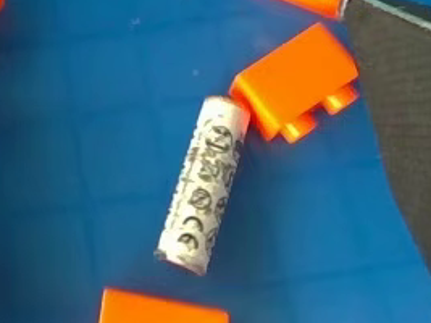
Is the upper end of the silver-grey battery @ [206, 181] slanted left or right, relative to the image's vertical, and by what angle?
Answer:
Right by 16°
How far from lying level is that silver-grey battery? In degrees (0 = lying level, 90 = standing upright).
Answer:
2°
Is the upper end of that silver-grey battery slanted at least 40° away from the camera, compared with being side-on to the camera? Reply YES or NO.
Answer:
NO
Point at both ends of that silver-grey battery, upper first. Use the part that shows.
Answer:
[230, 98] and [181, 268]
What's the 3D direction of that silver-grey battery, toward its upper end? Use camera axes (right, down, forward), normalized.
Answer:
(0.28, -0.91, 0.30)
